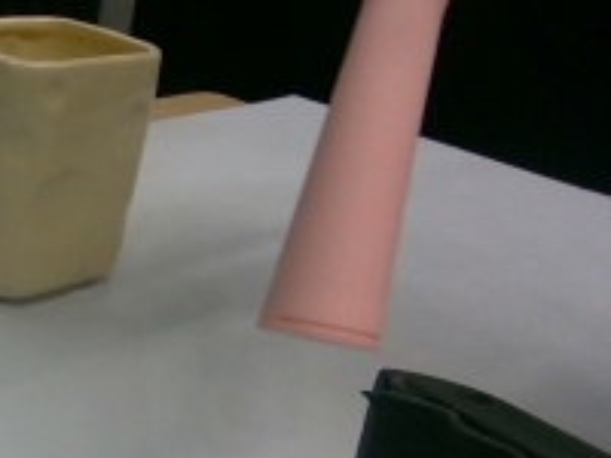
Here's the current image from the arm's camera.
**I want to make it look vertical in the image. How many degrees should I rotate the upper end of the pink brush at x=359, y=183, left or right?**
Turn it 15° left

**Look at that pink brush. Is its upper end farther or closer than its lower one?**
Farther

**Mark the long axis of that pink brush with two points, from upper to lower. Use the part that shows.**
x=410, y=1 and x=316, y=338

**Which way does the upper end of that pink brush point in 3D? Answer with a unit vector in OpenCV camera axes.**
[0.19, -0.81, 0.55]

